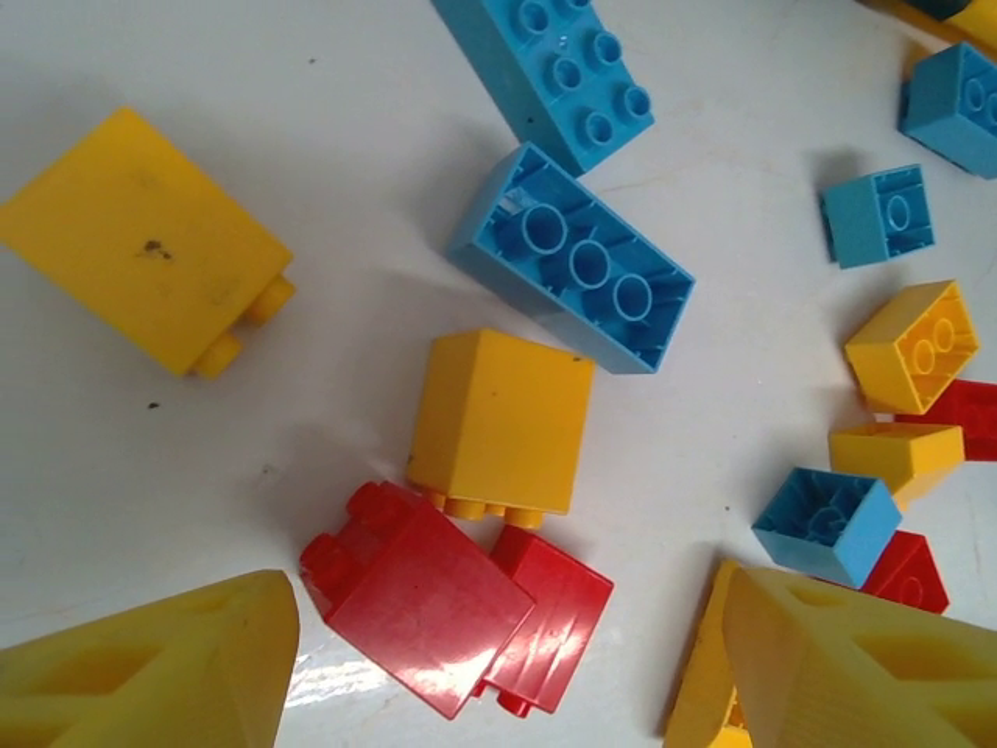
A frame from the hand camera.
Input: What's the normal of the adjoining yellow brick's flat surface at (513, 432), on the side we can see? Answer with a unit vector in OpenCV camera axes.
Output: x=0.43, y=-0.02, z=-0.90
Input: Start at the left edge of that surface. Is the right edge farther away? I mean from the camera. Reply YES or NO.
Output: YES
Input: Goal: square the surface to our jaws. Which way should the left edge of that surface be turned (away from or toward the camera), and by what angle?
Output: Turn it away from the camera by 26°.
